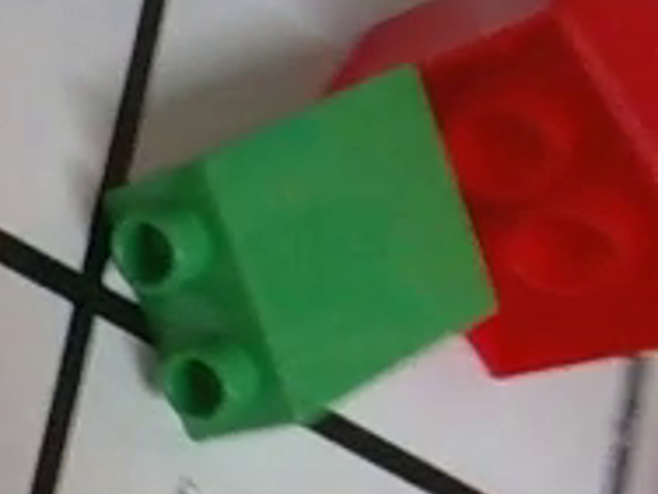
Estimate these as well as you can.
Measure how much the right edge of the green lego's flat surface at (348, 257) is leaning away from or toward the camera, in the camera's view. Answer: Away by 52 deg.
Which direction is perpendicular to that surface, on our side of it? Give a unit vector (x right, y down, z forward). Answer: x=0.76, y=-0.21, z=-0.61
